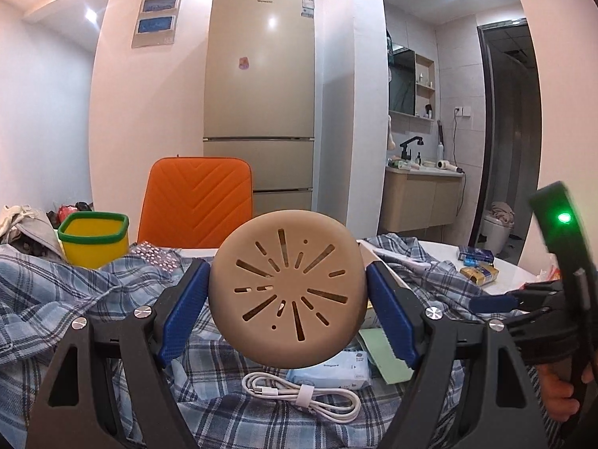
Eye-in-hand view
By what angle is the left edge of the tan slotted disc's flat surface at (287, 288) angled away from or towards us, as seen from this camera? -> away from us by 4°
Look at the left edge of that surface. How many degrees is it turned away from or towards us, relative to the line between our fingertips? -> away from us by 5°
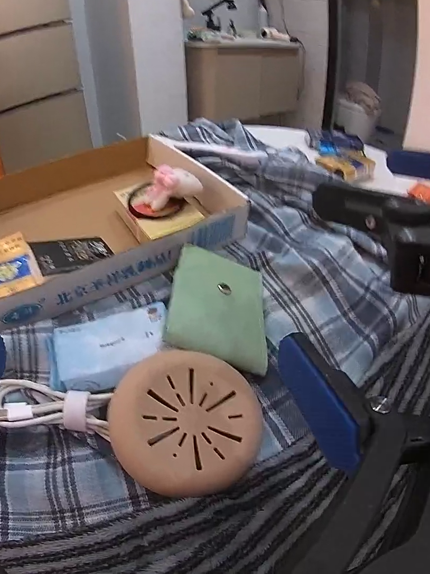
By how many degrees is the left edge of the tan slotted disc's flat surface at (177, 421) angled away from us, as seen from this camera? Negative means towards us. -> -20
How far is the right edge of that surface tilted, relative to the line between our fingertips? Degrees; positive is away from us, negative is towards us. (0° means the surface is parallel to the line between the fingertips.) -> 12
